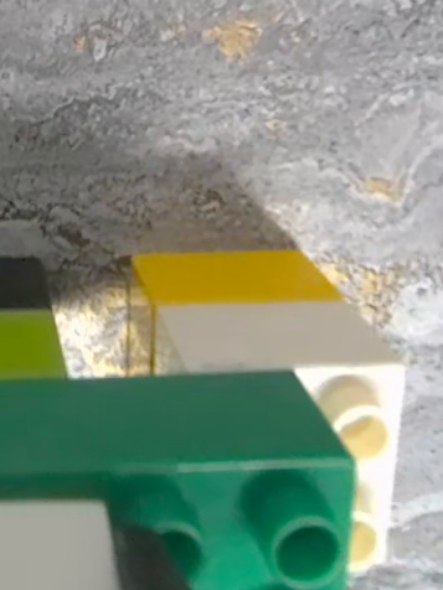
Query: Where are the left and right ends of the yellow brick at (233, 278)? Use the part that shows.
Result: (134, 280) and (339, 276)
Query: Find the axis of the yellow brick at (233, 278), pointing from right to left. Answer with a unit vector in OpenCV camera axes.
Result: (-0.95, 0.04, -0.30)
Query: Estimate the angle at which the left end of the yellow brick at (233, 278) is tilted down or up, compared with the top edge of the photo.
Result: 1 deg down
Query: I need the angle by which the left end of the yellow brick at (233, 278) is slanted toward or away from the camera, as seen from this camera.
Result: 18 deg toward the camera
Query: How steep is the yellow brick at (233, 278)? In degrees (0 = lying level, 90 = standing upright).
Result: 1 deg
